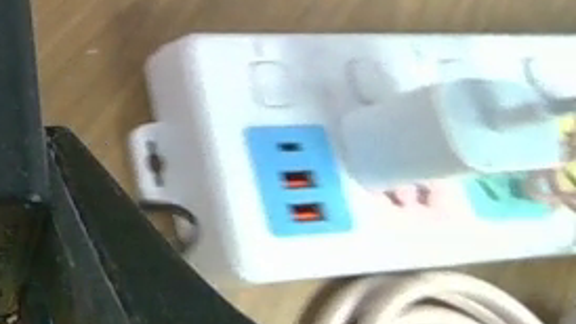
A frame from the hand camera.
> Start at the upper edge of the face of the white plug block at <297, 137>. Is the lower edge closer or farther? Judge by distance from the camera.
closer
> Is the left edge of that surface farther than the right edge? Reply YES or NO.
NO
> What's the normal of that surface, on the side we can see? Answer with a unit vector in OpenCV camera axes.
x=0.61, y=-0.21, z=-0.76
